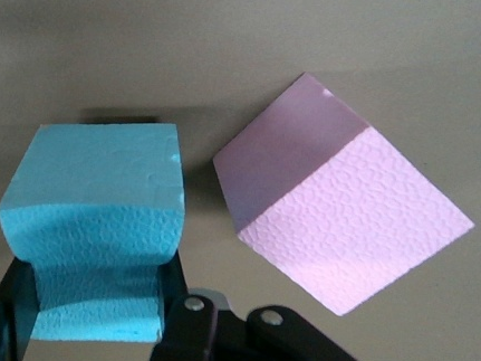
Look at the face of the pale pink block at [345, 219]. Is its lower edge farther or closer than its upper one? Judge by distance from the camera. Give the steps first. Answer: Normal (right, down, forward): x=0.18, y=0.51, z=-0.84
Result: Farther.
